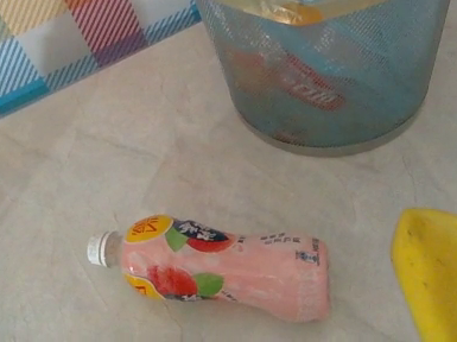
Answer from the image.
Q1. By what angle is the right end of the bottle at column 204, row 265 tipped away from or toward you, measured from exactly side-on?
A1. 13 degrees toward

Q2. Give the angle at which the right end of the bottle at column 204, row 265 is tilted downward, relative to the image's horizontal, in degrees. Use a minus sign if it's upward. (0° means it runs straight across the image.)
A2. 10

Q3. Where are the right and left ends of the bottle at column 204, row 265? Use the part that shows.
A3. column 329, row 287 and column 88, row 244

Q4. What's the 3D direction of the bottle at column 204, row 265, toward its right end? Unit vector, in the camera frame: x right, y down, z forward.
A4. [0.98, 0.08, -0.19]

